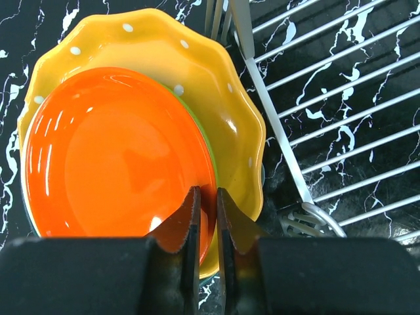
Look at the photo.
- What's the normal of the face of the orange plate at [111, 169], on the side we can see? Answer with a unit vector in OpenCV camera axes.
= (-0.24, 0.07, -0.97)
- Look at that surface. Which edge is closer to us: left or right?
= Right.
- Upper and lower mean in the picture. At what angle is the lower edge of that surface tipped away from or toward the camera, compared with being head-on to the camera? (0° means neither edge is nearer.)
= 8 degrees away.
